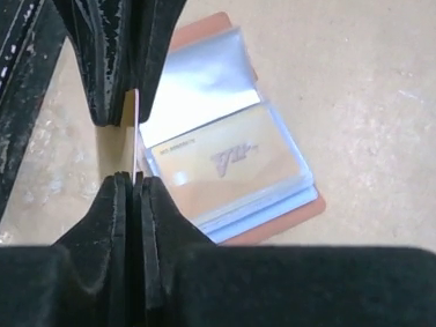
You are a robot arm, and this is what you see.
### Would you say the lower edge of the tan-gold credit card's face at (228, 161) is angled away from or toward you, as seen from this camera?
toward me

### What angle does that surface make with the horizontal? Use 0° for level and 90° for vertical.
4°

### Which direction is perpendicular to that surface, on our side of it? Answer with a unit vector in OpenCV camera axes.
[0.07, -0.32, -0.94]

